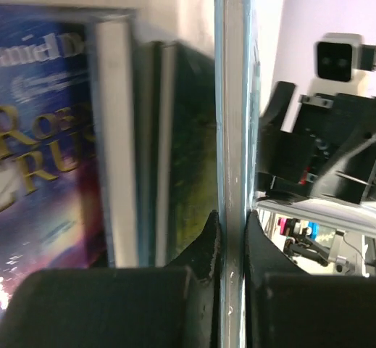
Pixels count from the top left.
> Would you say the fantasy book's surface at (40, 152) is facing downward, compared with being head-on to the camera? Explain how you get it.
Normal (right, down, forward): (0.89, 0.21, -0.40)
Result: yes
